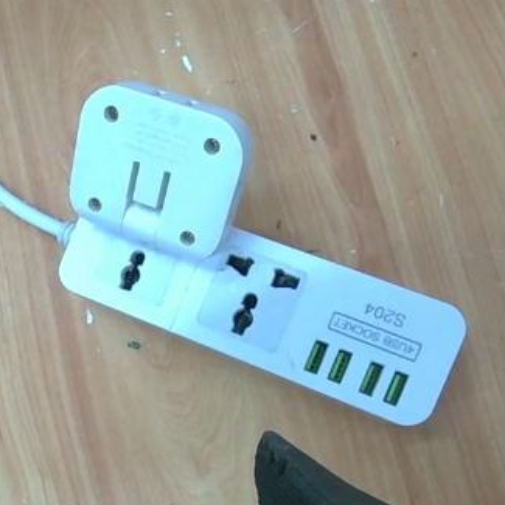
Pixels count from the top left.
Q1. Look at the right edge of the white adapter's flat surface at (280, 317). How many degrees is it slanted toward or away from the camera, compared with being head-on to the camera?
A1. Toward by 1 degree

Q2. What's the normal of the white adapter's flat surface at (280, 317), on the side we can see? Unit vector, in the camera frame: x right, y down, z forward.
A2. (-0.05, -0.20, -0.98)

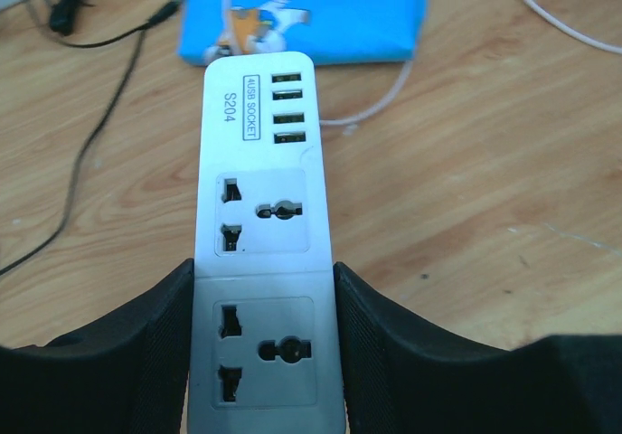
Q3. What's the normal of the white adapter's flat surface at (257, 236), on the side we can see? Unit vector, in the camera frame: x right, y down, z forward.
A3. (0.04, -0.39, -0.92)

